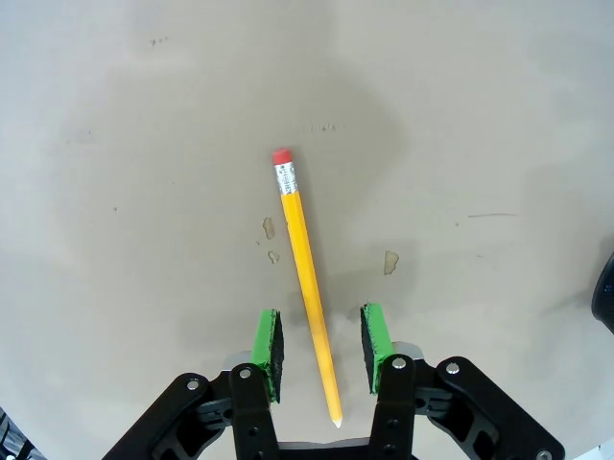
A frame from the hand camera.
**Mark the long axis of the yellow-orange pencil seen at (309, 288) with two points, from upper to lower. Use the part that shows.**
(280, 149) and (339, 426)

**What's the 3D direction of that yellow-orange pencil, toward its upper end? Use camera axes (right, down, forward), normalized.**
x=-0.18, y=-0.89, z=-0.41

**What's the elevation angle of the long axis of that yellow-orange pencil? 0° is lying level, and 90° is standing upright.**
0 deg

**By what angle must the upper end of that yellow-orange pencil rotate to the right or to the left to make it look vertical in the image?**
Turn it 12 deg right

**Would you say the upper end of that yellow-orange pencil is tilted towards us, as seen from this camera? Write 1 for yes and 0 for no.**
1

